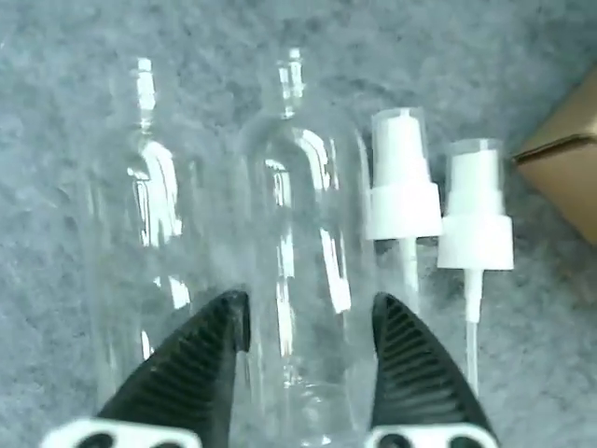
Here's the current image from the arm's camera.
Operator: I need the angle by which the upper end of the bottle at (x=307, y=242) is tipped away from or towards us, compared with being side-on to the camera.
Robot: away from us by 4 degrees
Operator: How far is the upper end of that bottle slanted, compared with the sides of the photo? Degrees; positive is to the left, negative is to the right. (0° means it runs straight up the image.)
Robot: 2
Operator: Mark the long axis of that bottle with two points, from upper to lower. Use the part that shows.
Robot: (x=299, y=47) and (x=315, y=445)
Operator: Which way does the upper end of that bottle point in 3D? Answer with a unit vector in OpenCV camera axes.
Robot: (-0.04, -0.99, 0.10)
